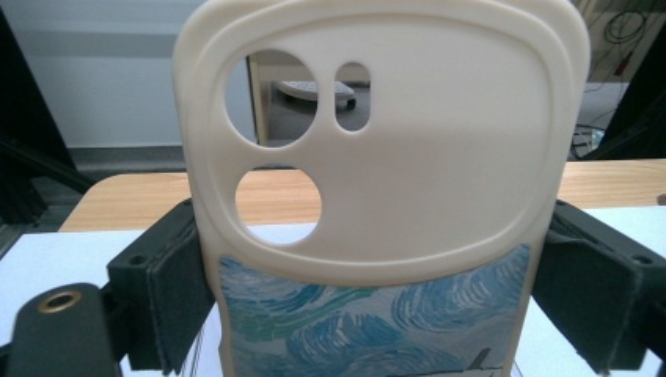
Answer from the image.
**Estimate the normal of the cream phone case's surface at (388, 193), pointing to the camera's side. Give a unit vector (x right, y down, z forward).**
x=0.03, y=0.32, z=-0.95

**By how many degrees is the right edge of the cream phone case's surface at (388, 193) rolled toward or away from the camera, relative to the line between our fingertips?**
away from the camera by 2°

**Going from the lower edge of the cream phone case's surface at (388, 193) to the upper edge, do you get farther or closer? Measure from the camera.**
closer

